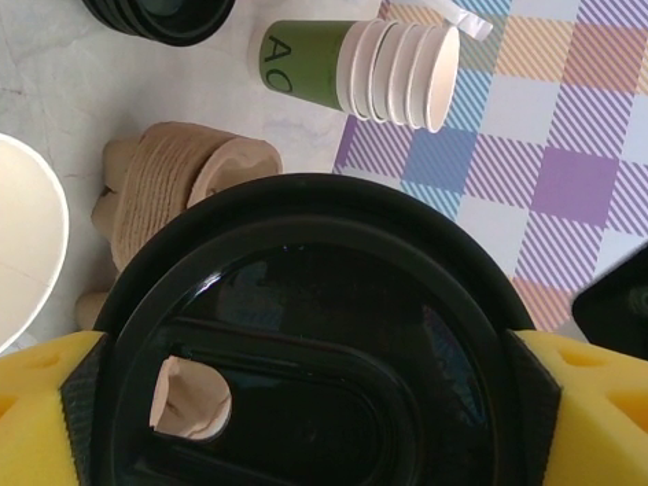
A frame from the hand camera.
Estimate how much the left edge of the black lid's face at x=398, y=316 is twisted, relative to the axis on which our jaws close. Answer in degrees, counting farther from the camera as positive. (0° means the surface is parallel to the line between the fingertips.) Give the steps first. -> Normal (right, down, forward): x=-0.04, y=0.06, z=-1.00
Line between the fingertips: x=1.00, y=-0.01, z=0.03
Result: 4
